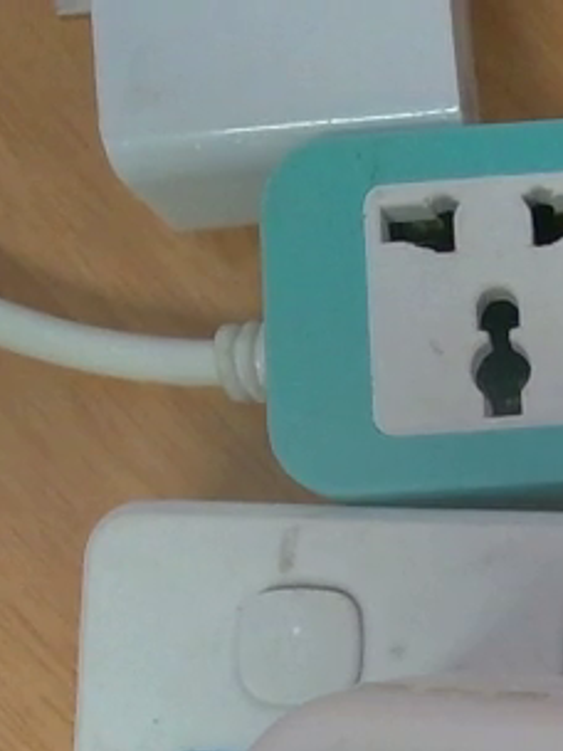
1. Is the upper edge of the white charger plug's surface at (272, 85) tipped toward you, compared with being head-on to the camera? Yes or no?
No
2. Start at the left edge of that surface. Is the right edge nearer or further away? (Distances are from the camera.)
Nearer
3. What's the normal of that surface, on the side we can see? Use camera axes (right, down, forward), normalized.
(-0.33, -0.25, -0.91)
